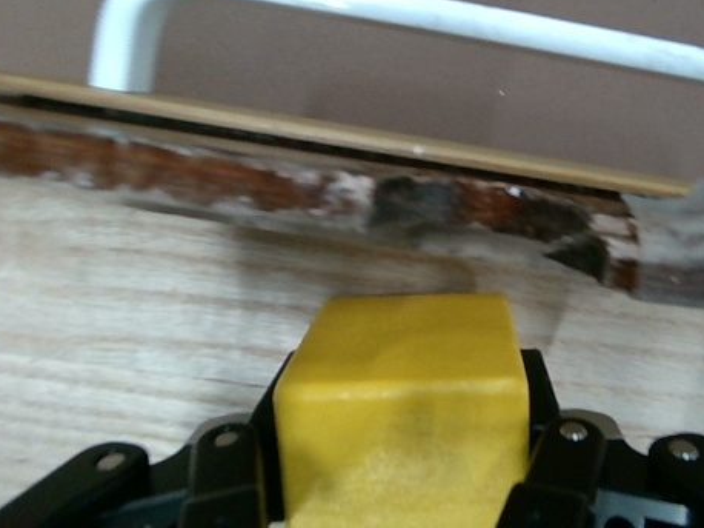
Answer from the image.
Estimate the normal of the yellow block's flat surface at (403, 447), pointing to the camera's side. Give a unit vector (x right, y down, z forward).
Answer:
(-0.10, 0.32, -0.94)
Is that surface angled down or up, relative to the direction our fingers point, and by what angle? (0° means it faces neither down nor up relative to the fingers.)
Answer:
2° down
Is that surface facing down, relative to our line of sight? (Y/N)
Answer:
Y
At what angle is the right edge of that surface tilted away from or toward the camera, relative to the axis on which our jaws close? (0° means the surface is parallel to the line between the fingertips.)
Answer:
3° away from the camera
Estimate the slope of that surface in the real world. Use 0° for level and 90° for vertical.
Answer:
3°
